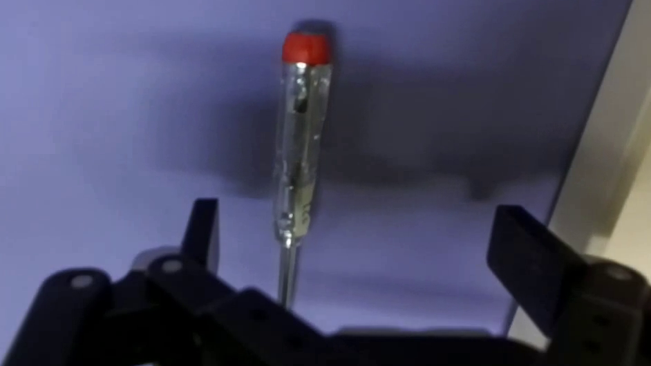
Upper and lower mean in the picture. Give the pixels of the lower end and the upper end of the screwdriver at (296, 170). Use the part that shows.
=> (283, 307) and (309, 33)
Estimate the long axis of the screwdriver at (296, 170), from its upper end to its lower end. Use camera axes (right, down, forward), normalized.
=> x=-0.11, y=0.86, z=0.50
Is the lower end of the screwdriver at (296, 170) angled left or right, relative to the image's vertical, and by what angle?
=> 5 degrees left
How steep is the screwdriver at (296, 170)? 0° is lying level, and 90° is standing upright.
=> 9 degrees
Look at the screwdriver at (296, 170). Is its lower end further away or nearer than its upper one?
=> further away
